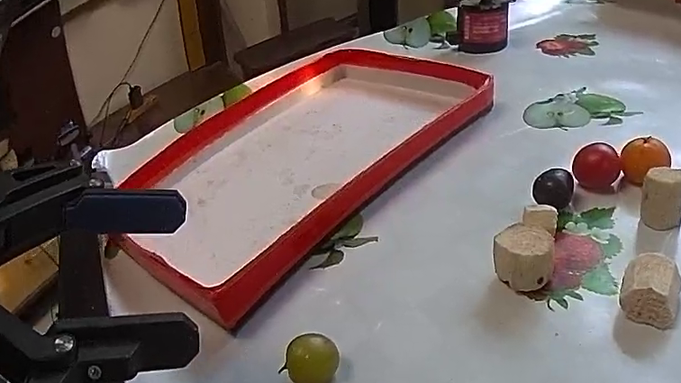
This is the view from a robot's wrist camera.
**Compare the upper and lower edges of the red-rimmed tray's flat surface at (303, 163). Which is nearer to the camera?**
Lower.

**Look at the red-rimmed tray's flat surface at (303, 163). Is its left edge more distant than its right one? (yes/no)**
Yes.

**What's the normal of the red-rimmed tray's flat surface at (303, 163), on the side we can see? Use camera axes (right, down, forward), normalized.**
[-0.20, -0.83, -0.52]

